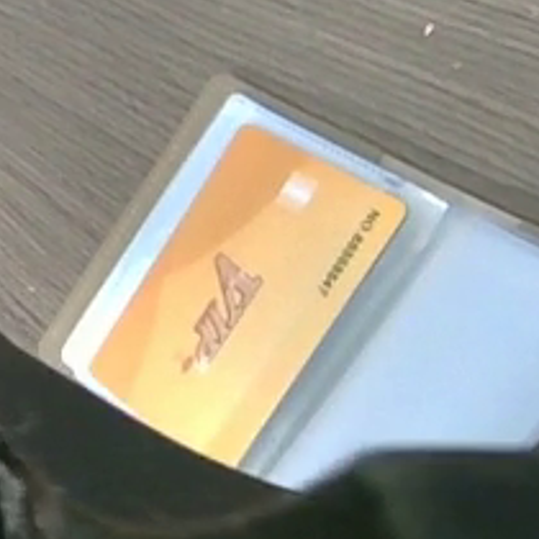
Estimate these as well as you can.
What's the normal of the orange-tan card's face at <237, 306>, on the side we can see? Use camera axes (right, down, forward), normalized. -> (-0.48, -0.24, -0.84)
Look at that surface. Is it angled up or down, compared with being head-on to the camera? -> up
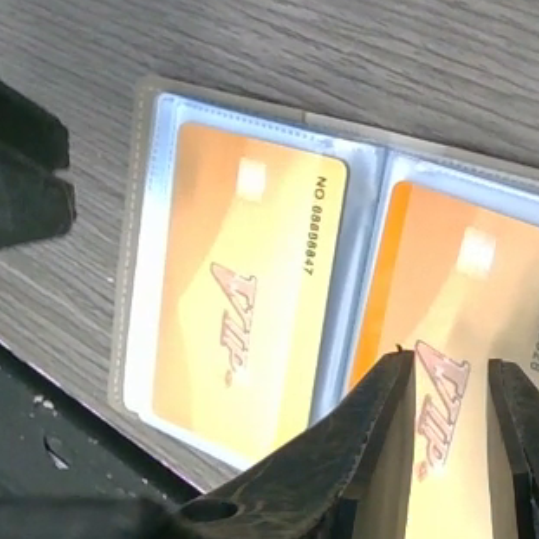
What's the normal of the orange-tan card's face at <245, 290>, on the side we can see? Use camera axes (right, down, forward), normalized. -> (-0.63, 0.11, -0.77)
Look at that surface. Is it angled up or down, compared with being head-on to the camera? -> down
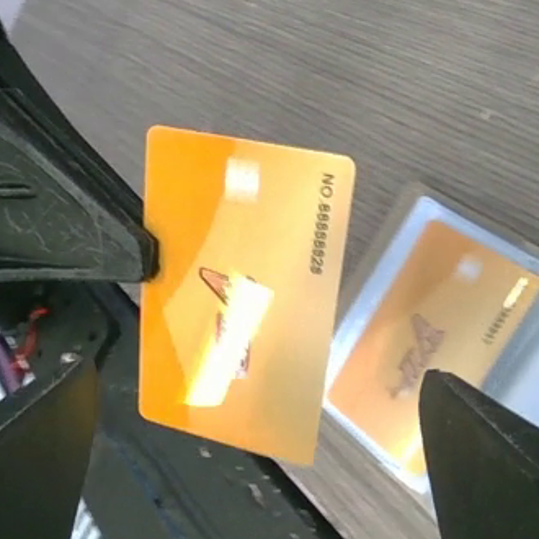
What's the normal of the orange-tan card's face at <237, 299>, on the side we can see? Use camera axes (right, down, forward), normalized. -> (-0.35, 0.25, -0.90)
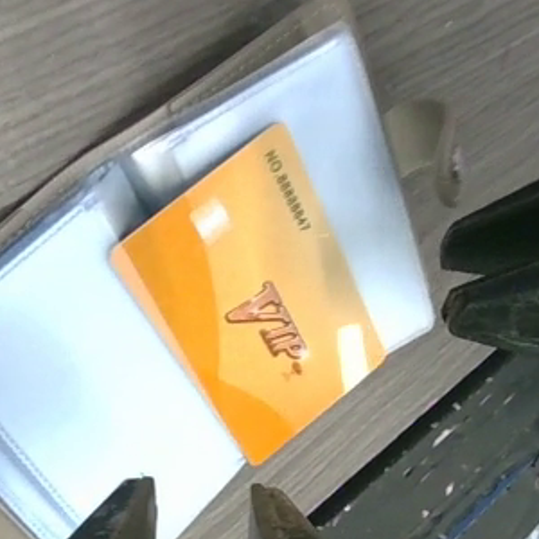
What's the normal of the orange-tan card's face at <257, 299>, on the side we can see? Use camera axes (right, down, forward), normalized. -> (0.53, 0.29, -0.80)
